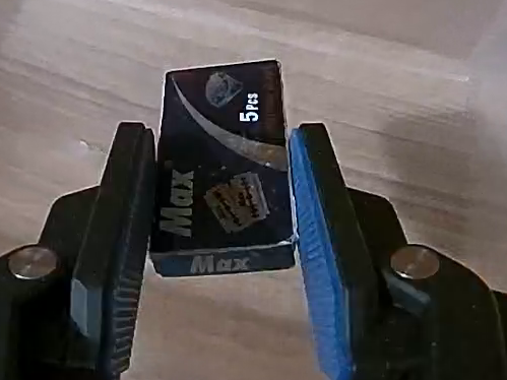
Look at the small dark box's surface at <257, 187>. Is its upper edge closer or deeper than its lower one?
deeper
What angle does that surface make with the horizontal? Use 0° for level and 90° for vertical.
11 degrees
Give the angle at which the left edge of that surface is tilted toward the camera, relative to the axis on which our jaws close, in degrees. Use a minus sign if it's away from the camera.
-3
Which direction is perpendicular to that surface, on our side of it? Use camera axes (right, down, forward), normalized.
(0.00, -0.52, -0.85)
